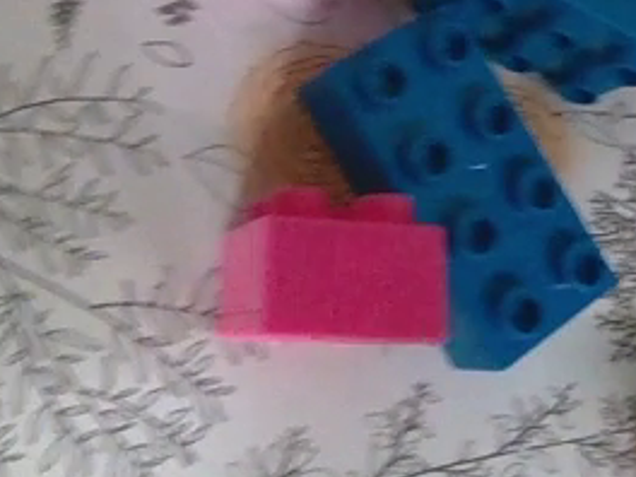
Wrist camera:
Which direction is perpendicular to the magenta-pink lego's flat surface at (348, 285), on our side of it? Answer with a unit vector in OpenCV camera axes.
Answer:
(0.32, -0.11, -0.94)
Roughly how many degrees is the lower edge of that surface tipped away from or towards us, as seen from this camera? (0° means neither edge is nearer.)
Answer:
Towards by 4 deg.
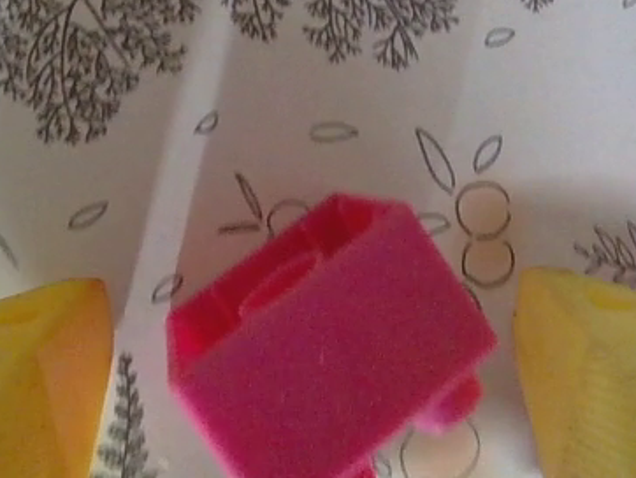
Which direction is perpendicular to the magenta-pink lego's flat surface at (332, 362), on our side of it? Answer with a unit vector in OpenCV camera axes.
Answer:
(0.15, 0.05, -0.99)
